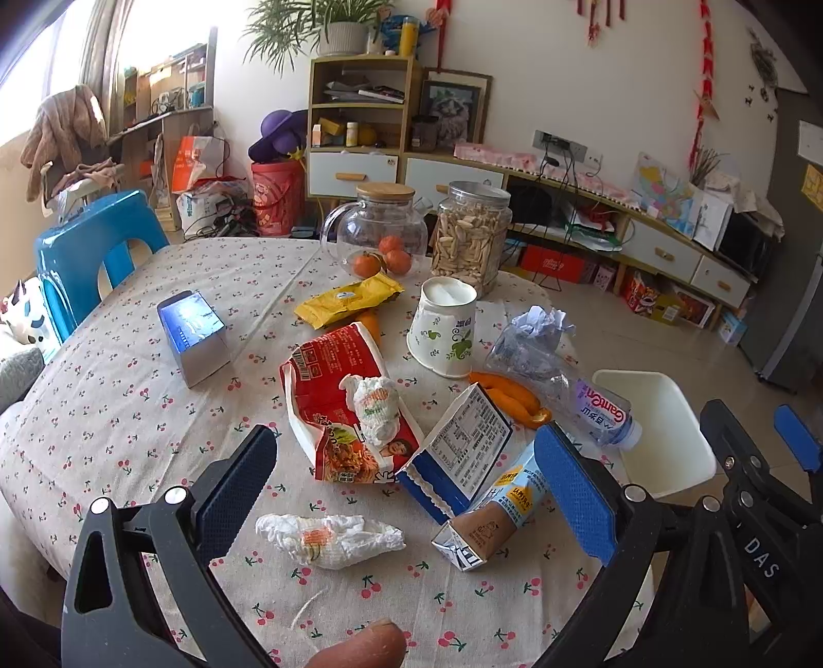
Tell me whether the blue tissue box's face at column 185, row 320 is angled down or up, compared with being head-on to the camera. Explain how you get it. Normal (right, down, forward): [0.10, -0.79, -0.61]
Result: Up.
